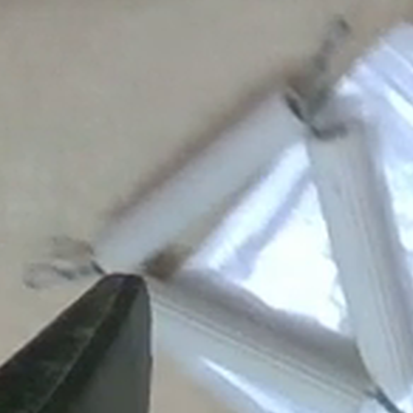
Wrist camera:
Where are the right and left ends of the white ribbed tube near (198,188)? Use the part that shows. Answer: (297,111) and (98,266)
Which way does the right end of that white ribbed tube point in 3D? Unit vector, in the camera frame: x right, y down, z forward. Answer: (0.71, -0.55, -0.44)
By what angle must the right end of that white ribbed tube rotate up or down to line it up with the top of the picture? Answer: Turn it down by 38 degrees.
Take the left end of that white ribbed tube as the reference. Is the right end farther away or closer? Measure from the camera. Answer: Closer.
